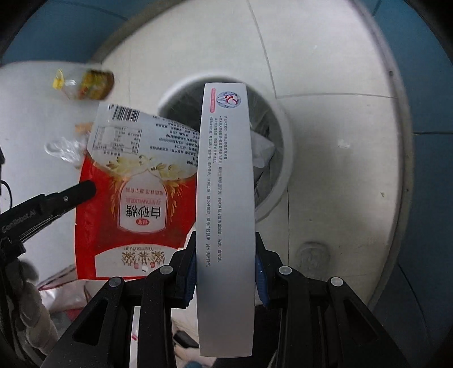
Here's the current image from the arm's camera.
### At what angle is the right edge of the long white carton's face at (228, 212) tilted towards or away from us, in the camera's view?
4 degrees away

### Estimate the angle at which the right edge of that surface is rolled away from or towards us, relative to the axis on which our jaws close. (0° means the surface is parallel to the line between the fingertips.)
3 degrees away

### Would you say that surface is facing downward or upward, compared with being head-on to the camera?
up

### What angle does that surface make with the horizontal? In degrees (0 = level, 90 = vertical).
41 degrees

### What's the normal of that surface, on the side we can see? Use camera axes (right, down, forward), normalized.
[0.06, -0.33, -0.94]

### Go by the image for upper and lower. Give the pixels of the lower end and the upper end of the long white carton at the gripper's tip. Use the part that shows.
(225, 357) and (228, 82)

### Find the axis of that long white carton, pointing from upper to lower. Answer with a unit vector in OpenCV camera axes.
[-0.01, 0.94, -0.33]

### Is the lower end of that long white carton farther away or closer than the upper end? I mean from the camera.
closer

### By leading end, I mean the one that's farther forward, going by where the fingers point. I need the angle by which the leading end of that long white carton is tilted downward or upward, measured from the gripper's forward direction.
58 degrees up

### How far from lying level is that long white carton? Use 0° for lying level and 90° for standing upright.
31 degrees

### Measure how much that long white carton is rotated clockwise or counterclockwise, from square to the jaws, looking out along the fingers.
1 degree CW

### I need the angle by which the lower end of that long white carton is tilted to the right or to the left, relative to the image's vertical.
1 degree left

